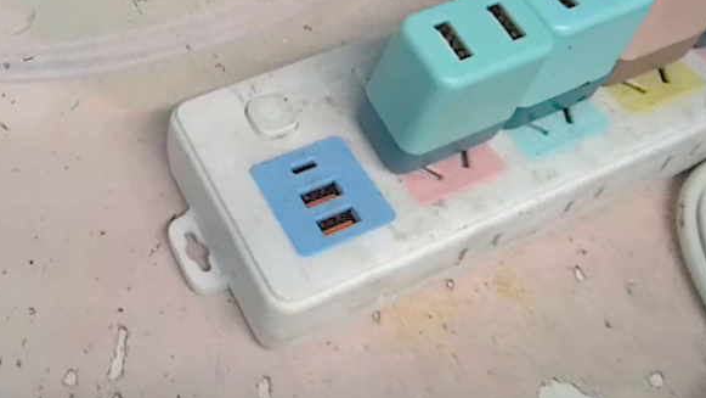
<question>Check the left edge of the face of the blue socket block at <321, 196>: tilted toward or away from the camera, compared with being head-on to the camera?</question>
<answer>toward the camera</answer>
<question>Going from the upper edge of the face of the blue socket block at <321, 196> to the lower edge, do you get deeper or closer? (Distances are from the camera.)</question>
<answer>closer</answer>
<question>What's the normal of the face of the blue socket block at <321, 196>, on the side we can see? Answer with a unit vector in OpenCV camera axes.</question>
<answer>(0.20, -0.55, -0.81)</answer>
